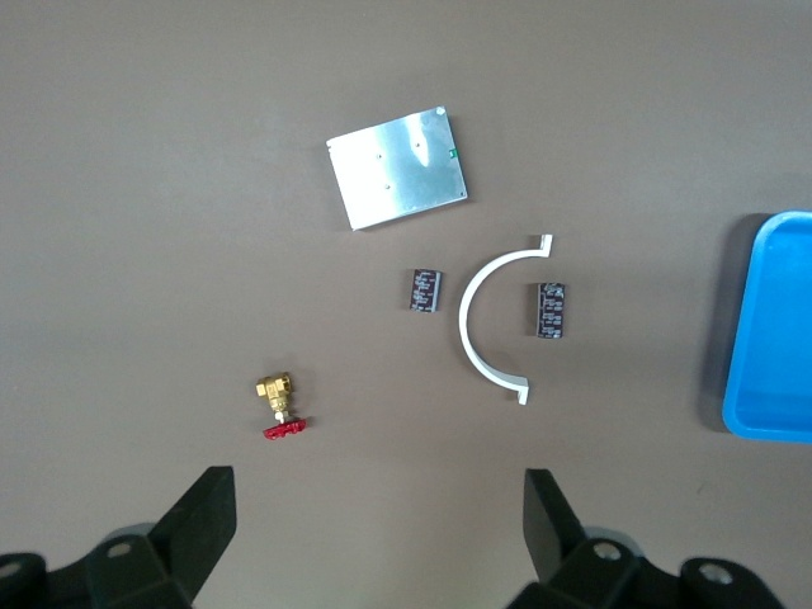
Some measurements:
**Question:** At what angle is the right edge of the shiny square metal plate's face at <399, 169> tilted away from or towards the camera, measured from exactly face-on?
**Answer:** 3 deg towards

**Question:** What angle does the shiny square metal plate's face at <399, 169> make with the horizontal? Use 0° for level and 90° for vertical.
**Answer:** 1 deg

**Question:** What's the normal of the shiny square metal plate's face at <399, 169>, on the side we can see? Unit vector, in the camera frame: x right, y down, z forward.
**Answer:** (-0.04, 0.19, -0.98)

